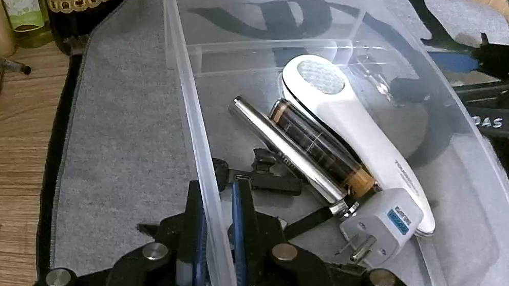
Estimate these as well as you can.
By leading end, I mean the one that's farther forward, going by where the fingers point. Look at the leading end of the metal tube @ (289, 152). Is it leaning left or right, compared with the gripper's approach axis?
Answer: Left.
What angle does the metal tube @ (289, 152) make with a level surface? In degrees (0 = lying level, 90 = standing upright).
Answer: 1°.
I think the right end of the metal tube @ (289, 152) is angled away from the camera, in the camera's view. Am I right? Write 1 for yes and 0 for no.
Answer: 0
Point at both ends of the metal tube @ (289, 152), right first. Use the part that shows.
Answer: (344, 205) and (234, 99)
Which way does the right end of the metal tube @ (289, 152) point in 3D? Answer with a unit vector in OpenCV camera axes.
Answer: [0.69, 0.67, -0.27]
